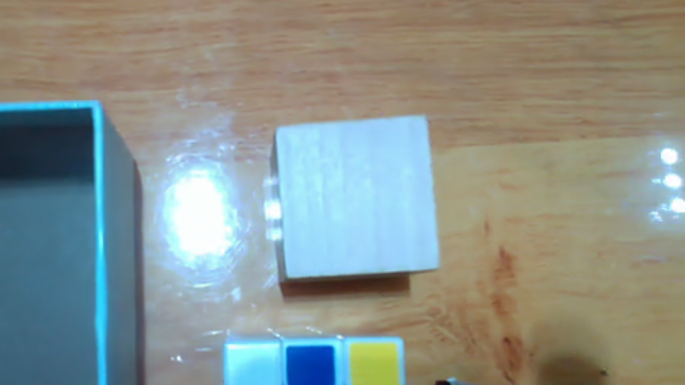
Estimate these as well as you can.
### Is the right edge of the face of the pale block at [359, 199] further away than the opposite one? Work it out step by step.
Normal (right, down, forward): [0.16, -0.14, -0.98]
Result: Yes.

